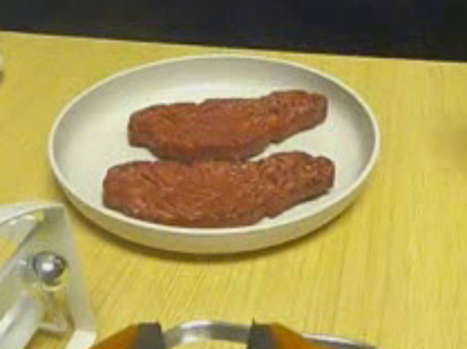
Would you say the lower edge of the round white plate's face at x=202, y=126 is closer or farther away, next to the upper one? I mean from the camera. Closer
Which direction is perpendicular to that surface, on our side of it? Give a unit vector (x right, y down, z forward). (-0.05, -0.79, -0.61)
